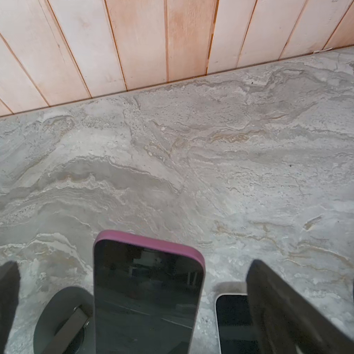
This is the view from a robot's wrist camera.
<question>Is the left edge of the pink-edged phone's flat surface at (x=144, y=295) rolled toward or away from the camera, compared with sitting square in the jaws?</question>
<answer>Away</answer>
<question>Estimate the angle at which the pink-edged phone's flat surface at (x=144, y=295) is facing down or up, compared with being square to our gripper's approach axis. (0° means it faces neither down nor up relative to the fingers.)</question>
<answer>Up by 5°</answer>
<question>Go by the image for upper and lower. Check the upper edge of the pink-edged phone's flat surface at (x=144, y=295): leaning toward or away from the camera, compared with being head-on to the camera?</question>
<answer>Toward</answer>
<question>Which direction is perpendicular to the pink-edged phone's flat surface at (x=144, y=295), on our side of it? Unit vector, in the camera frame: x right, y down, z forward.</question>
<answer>(-0.05, 0.49, -0.87)</answer>
